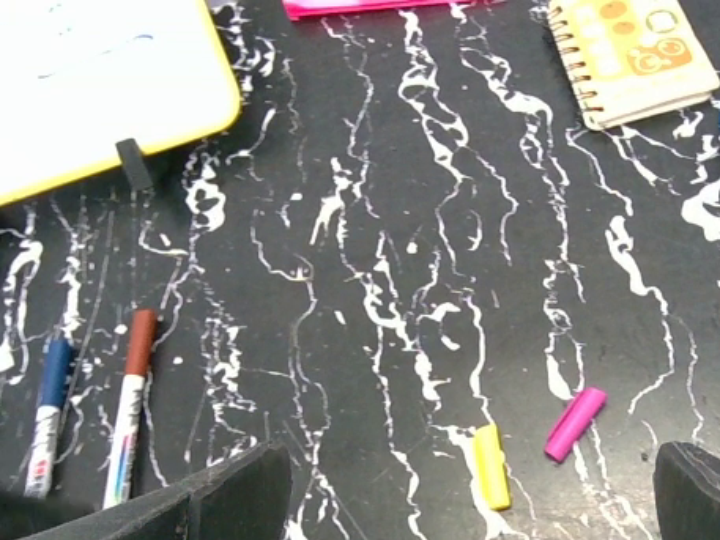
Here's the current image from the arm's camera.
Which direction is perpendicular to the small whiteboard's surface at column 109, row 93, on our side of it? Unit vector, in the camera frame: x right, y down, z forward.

[-0.18, 0.00, -0.98]

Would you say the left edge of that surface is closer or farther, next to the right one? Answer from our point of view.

Farther

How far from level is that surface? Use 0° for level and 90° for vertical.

31°

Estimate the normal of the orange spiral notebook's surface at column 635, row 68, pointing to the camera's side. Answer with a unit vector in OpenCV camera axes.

[-0.31, -0.47, -0.83]

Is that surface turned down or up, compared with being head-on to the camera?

Up

